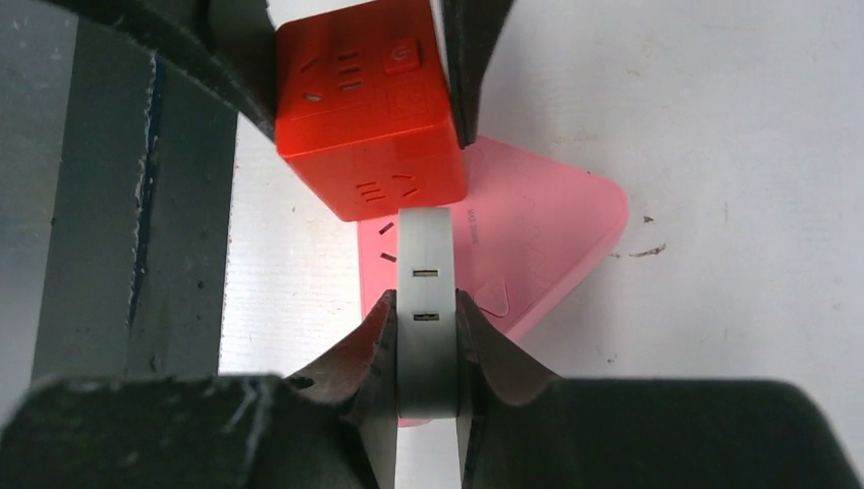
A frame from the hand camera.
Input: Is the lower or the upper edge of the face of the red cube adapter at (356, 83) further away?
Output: The upper edge.
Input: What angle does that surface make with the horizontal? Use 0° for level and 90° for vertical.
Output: 11°.
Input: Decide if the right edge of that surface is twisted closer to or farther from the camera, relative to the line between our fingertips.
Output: Closer.
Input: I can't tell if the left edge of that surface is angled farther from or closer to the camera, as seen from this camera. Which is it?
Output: Farther.
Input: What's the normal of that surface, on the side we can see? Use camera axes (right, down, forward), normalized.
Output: (-0.17, -0.31, -0.94)
